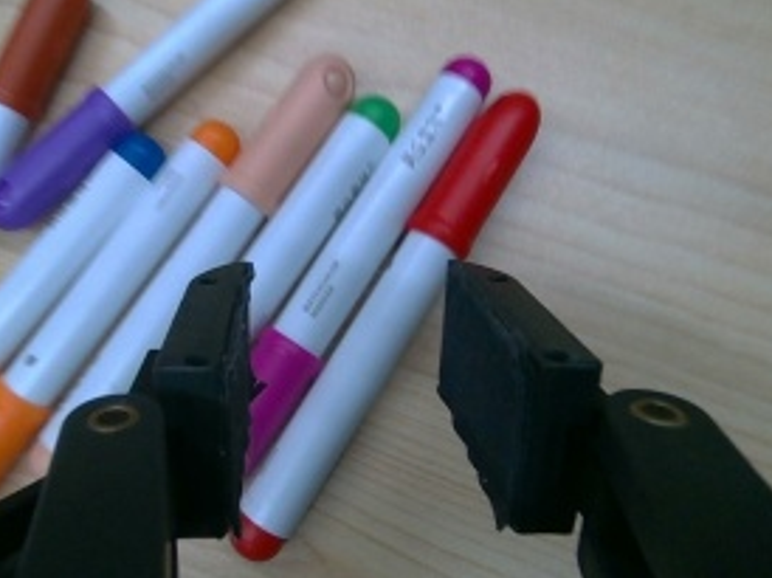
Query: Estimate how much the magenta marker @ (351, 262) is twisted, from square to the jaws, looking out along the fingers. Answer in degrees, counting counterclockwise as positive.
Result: -34
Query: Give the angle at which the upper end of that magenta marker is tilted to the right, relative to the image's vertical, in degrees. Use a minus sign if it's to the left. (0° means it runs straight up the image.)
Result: 31
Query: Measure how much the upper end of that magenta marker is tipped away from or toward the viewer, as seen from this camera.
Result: away from the viewer by 9°
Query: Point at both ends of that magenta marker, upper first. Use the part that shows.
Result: (474, 59) and (231, 458)
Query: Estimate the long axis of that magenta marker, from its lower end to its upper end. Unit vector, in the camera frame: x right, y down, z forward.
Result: x=0.51, y=-0.85, z=0.14
